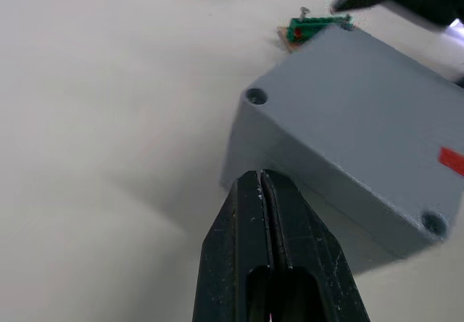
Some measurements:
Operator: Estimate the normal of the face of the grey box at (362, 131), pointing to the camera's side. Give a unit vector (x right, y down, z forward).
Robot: x=0.21, y=-0.54, z=-0.81
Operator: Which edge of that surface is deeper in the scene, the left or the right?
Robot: right
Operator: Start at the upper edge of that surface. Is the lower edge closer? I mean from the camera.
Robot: yes
